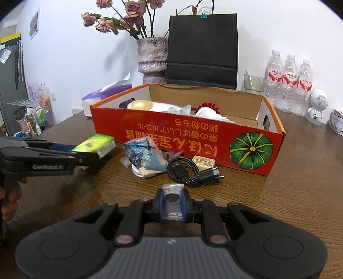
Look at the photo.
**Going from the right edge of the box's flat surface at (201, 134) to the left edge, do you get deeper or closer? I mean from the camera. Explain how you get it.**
Normal (right, down, forward): [-0.38, 0.50, -0.78]
Result: Deeper.

